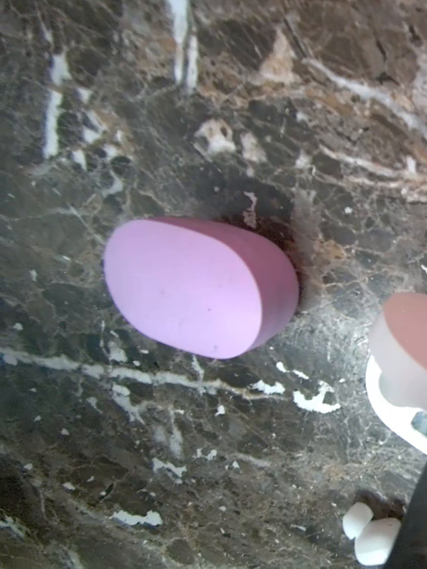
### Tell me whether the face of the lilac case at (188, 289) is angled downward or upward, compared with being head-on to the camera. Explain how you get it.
Normal (right, down, forward): x=-0.70, y=0.22, z=-0.68
Result: downward

